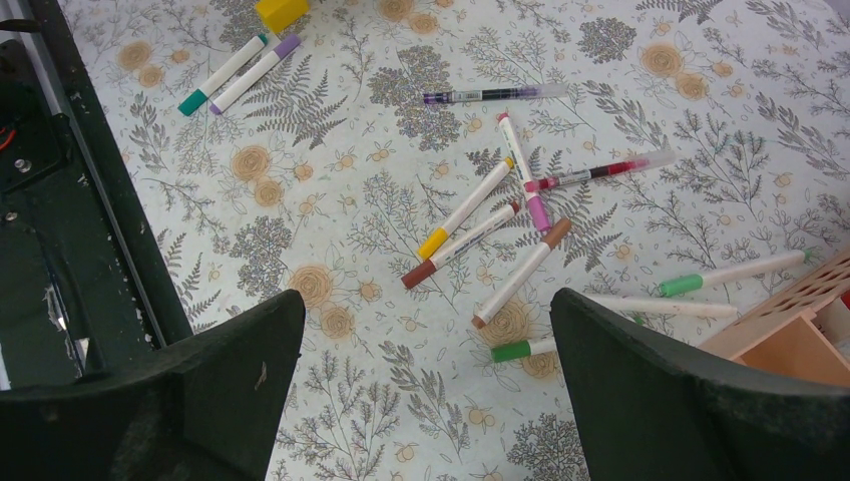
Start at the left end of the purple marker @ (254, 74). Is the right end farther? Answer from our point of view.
yes
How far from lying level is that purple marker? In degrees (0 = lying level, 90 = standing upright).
0°
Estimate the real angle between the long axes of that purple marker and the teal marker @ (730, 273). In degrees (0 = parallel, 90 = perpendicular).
36°
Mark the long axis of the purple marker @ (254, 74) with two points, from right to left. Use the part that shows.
(297, 36) and (211, 111)
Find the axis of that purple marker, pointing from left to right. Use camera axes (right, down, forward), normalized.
(0.67, -0.72, 0.20)
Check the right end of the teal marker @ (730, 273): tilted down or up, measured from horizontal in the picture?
up
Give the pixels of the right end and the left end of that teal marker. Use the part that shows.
(813, 253) and (660, 290)
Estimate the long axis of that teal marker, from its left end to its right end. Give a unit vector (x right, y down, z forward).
(0.97, -0.24, -0.01)
